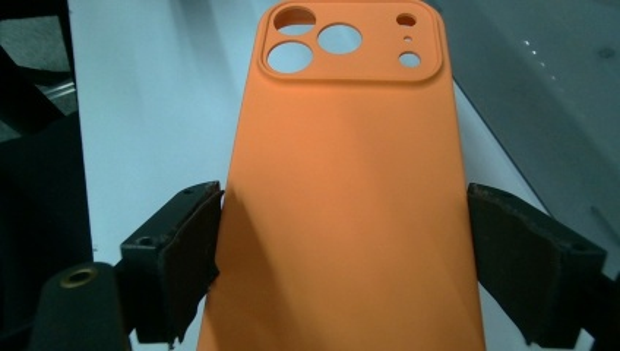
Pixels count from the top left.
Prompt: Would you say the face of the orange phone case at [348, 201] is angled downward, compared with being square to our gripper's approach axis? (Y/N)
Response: N

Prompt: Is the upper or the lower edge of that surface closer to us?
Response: the lower edge

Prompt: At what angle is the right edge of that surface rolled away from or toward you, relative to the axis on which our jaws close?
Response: toward me by 4°

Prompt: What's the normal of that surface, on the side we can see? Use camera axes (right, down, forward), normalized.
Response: [-0.06, -0.36, -0.93]

